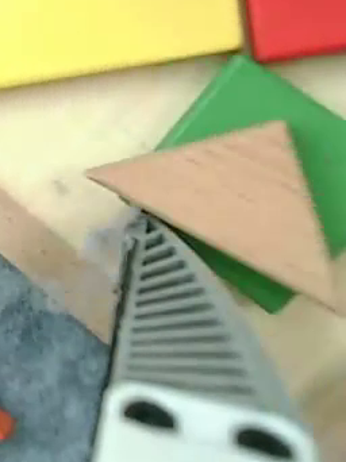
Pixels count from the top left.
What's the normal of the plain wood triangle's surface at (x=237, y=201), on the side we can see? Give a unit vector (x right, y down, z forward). x=0.13, y=-0.13, z=-0.98
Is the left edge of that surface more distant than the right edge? no
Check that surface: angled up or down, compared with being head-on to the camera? up
